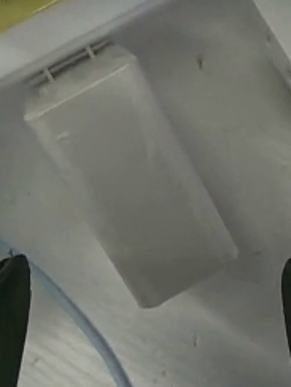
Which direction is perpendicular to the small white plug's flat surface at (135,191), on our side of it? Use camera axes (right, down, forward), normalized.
(0.05, 0.34, -0.94)
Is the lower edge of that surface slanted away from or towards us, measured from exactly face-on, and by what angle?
20° away from us
